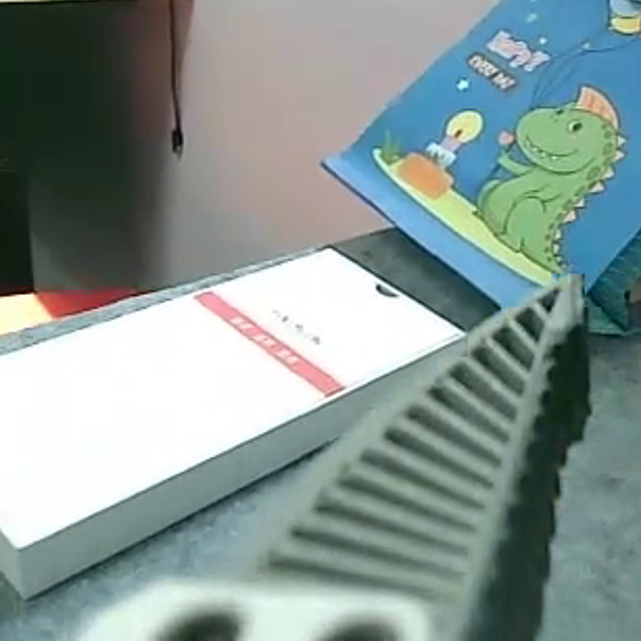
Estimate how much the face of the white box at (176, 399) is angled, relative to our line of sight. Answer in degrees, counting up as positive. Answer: 53
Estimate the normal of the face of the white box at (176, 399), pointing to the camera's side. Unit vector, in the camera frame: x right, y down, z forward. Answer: (0.04, -0.84, -0.55)
